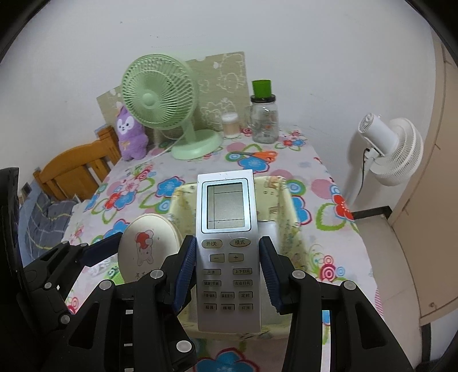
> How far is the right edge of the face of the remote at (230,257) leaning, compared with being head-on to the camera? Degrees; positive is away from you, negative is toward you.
-8
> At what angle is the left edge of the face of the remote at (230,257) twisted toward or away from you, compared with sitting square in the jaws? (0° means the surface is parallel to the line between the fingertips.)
9 degrees away.
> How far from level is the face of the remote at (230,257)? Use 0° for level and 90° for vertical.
23 degrees.
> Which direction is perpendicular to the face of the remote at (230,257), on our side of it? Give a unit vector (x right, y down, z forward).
[-0.15, -0.42, -0.89]
